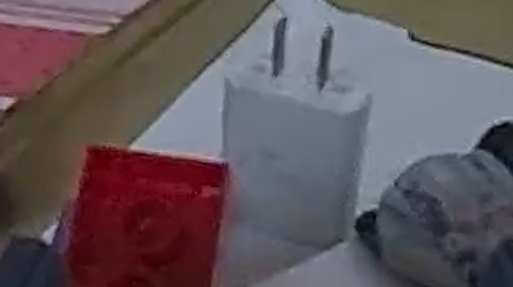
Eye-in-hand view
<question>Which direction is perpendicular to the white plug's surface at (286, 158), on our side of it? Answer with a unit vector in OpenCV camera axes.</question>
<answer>[-0.36, 0.45, -0.82]</answer>
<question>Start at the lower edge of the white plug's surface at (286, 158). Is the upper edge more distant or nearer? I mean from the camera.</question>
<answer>nearer</answer>
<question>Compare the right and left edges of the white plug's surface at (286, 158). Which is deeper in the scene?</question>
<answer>left</answer>
